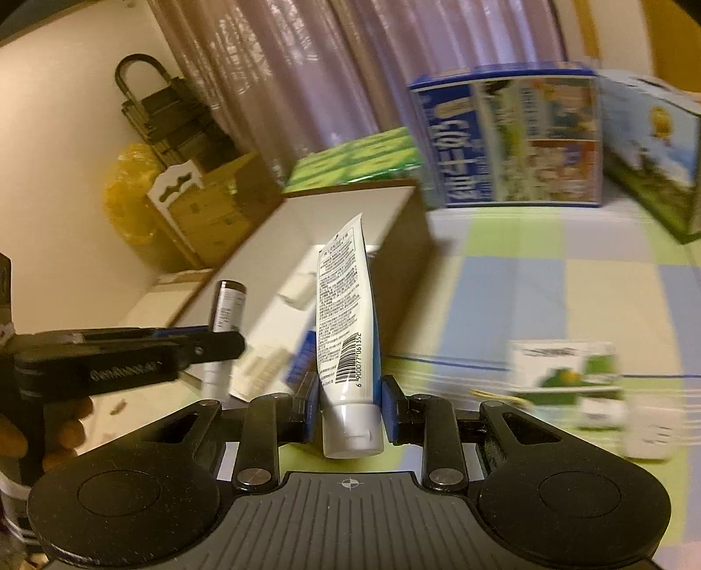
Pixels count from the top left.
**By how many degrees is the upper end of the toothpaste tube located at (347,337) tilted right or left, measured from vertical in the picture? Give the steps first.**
Ends: upper (343,216); lower (352,458)
Result: 2 degrees left

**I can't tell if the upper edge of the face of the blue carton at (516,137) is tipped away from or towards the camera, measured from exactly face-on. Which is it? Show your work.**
Normal (right, down, forward): (-0.36, 0.72, -0.59)
Result: towards

